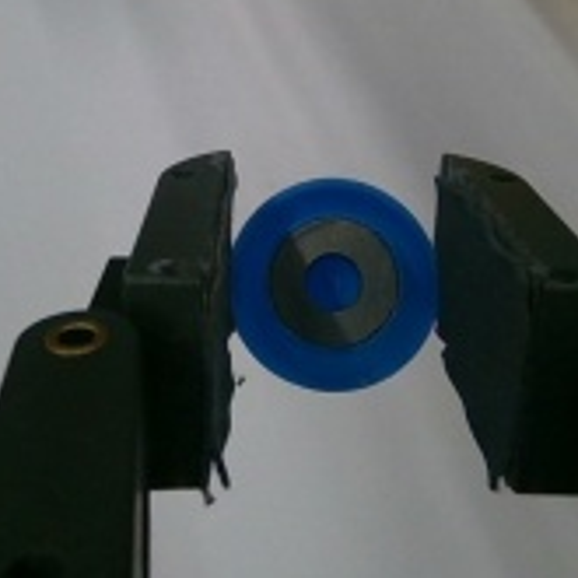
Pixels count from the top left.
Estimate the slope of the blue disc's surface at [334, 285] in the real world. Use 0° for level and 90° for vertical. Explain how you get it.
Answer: Normal (right, down, forward): [-0.02, 0.03, -1.00]
Up: [0.00, -0.31, -0.95]
Result: 20 degrees.
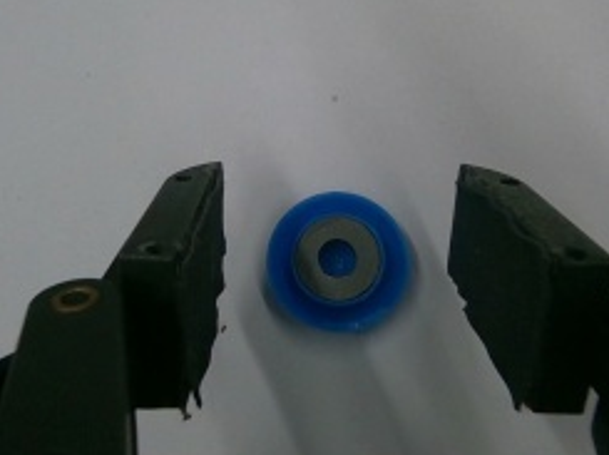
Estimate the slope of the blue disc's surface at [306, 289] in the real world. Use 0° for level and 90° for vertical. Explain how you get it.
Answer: Normal (right, down, forward): [-0.13, -0.23, -0.97]
Up: [-0.05, -0.25, -0.97]
Result: 5 degrees.
